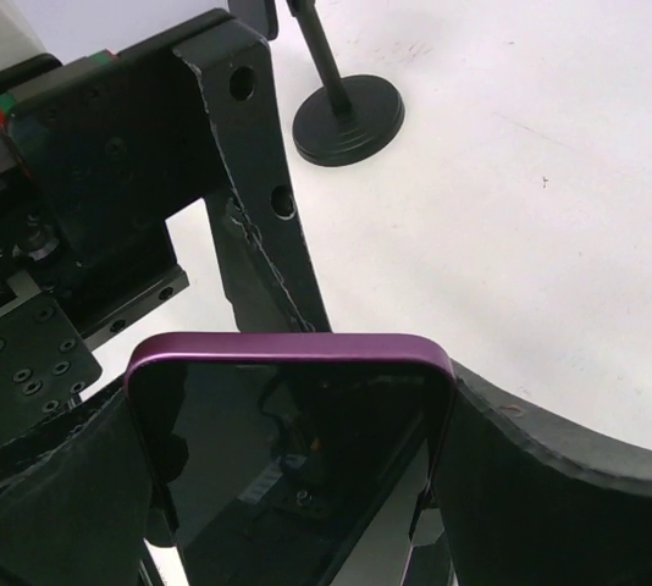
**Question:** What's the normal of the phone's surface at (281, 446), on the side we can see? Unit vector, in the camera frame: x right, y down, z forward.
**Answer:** x=0.03, y=0.50, z=-0.87

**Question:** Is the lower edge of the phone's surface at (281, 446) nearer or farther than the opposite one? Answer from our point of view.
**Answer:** farther

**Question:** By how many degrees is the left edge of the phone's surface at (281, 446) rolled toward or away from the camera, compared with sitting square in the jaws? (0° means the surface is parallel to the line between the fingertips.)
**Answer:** 2° away from the camera

